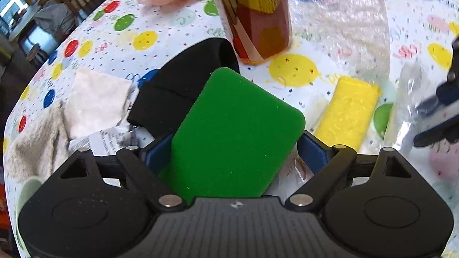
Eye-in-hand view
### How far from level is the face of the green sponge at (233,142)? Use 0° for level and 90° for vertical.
21 deg

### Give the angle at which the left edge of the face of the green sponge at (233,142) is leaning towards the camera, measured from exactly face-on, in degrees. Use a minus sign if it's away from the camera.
-12

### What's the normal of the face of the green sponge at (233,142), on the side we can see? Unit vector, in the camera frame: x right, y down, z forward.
(-0.22, -0.02, -0.98)

